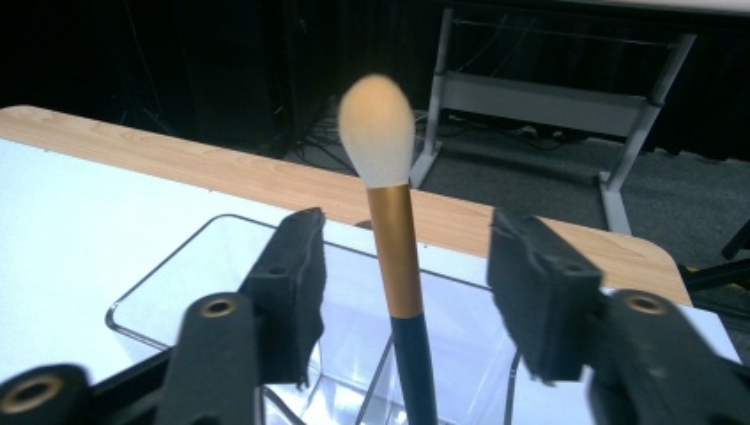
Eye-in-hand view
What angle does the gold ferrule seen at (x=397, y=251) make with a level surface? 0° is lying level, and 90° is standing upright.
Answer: 59°
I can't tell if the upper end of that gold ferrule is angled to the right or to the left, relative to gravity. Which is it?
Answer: left
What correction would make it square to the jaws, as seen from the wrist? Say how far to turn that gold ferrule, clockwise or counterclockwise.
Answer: turn it CW by 9°
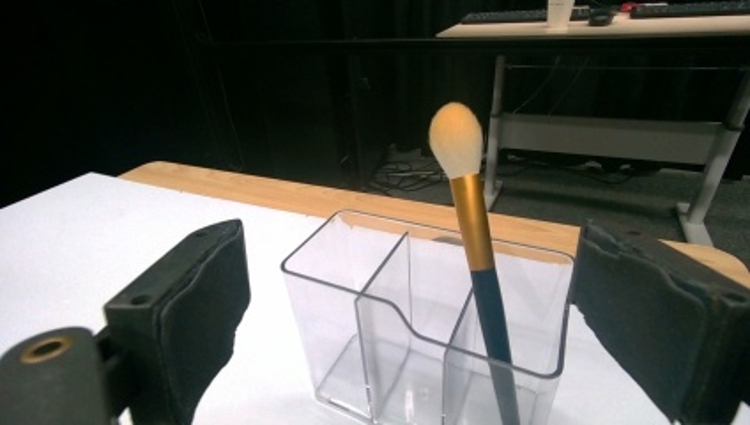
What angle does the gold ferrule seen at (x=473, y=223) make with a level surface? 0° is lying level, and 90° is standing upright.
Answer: 50°
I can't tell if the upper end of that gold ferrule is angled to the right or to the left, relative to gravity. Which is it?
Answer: left
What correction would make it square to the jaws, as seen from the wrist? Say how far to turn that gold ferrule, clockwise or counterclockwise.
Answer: turn it CW by 13°
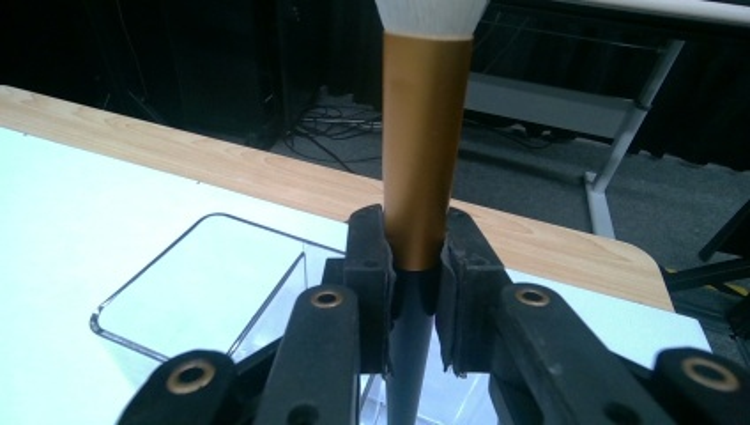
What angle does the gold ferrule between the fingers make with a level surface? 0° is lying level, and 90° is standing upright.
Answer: 81°
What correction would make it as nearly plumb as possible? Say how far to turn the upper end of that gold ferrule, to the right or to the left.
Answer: turn it right by 6°
